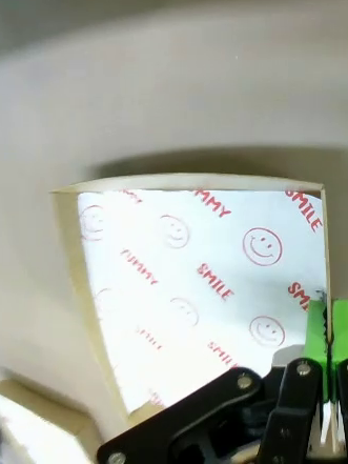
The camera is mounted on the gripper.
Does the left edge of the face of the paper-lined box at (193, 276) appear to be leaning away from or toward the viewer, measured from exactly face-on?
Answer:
away
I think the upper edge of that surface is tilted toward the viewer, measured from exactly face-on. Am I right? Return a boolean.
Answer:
true
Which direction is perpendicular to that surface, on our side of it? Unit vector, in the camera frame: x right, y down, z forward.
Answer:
(-0.52, 0.29, -0.80)
